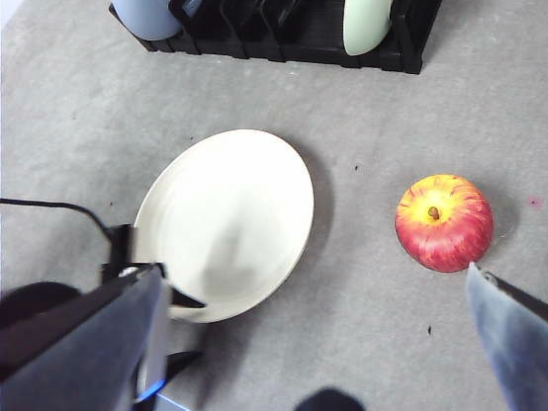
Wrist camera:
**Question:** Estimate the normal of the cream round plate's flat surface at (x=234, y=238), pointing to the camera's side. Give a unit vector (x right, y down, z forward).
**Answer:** x=-0.43, y=-0.38, z=-0.82

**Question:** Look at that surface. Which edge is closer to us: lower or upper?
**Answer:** lower

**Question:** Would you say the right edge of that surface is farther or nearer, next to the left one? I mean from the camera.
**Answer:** nearer

